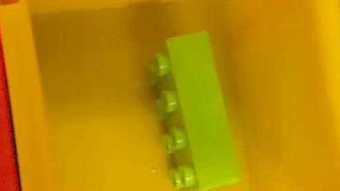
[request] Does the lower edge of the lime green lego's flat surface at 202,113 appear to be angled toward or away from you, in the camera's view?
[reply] toward me
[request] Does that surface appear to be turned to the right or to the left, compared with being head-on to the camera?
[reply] to the right
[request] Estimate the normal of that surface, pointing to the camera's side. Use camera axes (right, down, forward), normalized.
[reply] [0.20, -0.22, -0.95]
